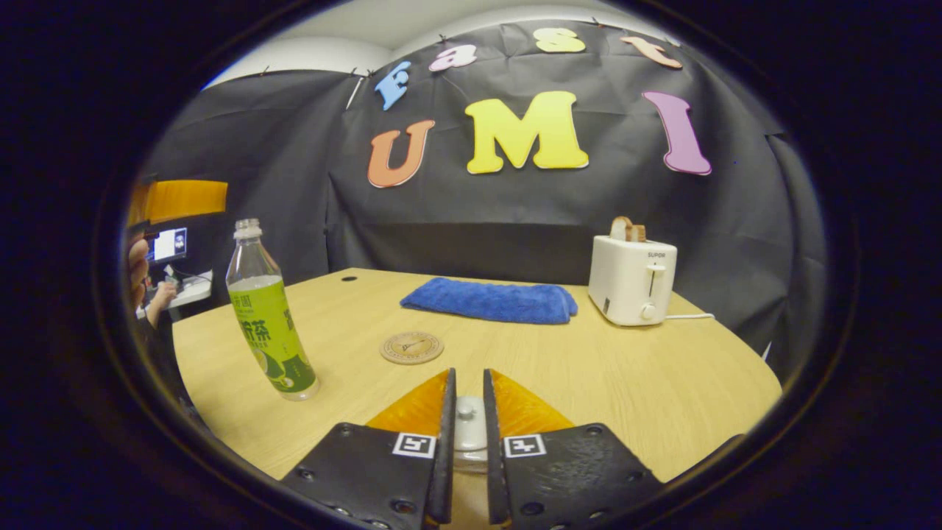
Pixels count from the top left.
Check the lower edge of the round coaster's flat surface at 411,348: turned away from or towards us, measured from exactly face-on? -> Towards
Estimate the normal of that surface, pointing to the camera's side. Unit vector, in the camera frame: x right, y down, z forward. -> (-0.02, -0.98, -0.20)
